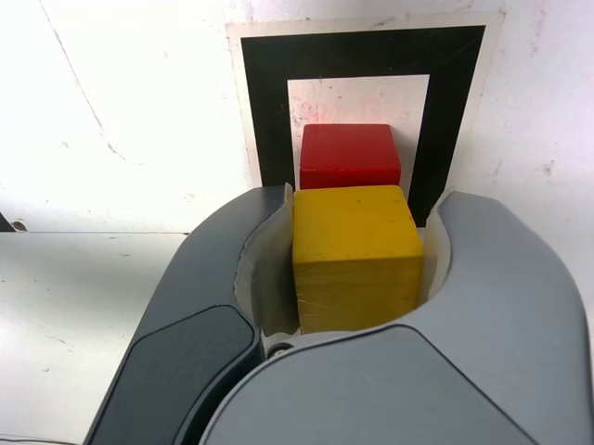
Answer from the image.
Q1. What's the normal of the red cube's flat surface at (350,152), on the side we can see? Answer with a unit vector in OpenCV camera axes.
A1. [-0.03, -0.74, -0.67]

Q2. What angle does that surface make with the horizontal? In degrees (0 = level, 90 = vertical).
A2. 90 degrees.

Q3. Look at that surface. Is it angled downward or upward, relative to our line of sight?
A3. Up.

